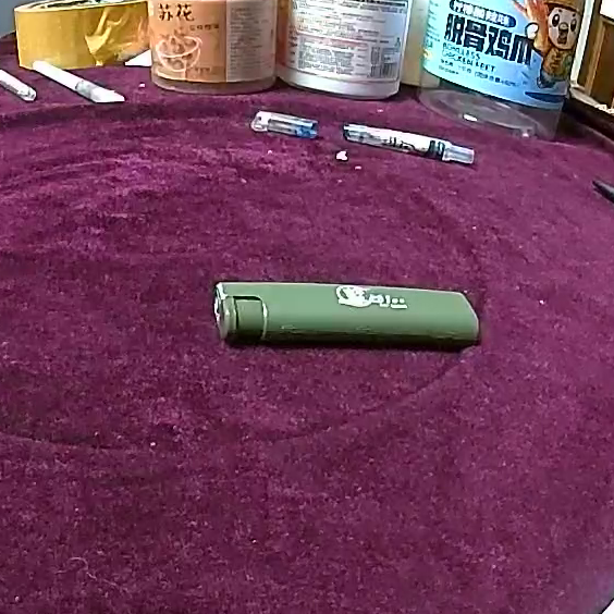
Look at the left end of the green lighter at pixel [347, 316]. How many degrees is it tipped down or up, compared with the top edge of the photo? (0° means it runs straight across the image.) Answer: 2 degrees up
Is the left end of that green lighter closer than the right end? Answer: Yes
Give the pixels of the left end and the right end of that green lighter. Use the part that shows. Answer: [213, 314] and [479, 324]
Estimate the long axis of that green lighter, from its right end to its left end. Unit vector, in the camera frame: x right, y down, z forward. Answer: [-0.97, -0.01, -0.25]
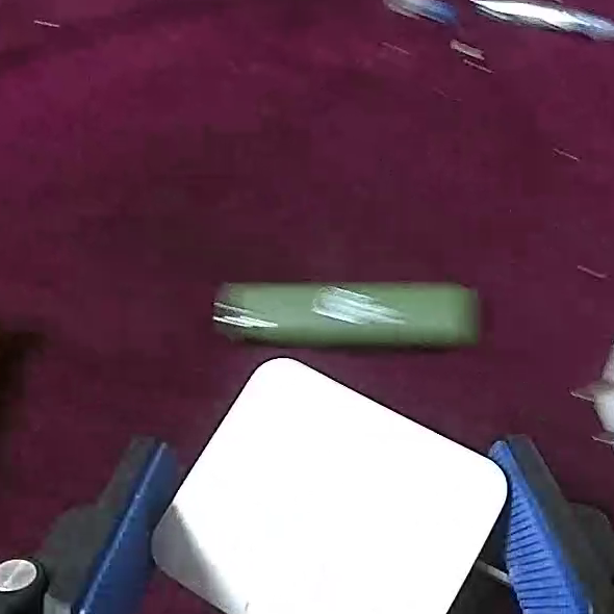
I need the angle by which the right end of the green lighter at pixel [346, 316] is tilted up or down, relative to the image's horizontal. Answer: 2 degrees down
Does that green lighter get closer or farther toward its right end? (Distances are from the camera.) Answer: Closer
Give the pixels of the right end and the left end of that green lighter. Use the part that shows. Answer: [478, 321] and [213, 310]
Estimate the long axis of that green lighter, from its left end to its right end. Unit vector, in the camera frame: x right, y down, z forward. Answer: [0.96, 0.04, -0.29]
